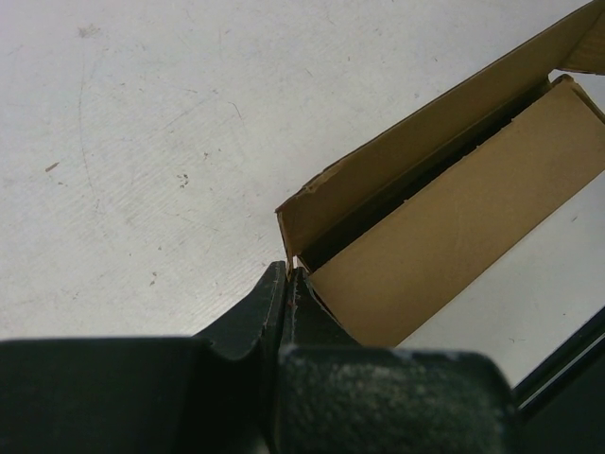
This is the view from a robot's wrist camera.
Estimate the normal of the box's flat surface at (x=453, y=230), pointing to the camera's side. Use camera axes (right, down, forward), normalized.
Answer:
(0.05, -0.15, -0.99)
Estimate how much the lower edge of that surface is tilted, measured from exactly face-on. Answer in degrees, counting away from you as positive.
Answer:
-9
